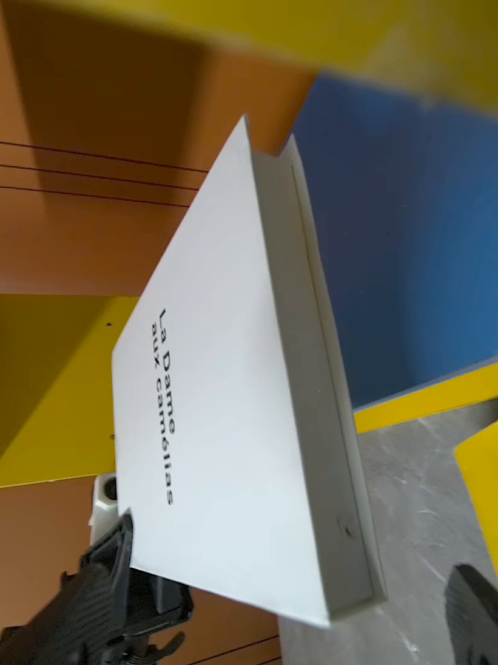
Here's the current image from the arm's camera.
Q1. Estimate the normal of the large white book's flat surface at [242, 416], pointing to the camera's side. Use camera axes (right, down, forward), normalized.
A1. (-0.88, -0.02, -0.48)

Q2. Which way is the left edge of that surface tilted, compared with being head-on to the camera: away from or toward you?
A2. Away.

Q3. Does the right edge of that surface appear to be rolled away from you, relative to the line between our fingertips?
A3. No.

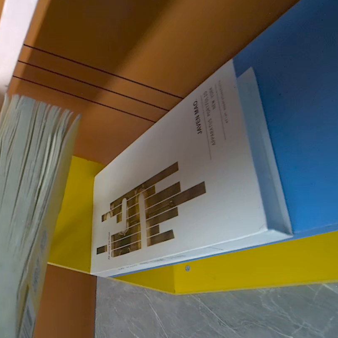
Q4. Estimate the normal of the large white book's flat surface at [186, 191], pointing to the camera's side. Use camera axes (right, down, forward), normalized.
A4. (-0.77, -0.24, -0.59)

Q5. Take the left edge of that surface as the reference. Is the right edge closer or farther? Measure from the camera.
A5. Closer.

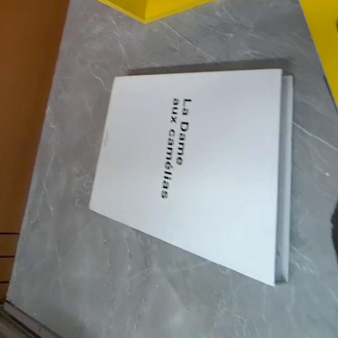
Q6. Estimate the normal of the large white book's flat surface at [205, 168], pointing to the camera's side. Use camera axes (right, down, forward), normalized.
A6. (-0.69, -0.08, -0.72)

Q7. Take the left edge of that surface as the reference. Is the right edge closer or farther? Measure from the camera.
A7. Closer.

